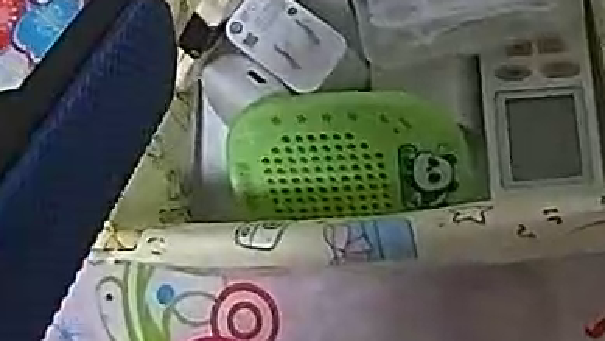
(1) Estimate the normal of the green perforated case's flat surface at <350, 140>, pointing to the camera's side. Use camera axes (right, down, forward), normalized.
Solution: [-0.13, 0.55, -0.83]
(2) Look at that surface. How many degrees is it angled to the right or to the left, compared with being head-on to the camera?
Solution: 6° to the left.
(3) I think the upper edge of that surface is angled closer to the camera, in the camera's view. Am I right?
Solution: Yes.
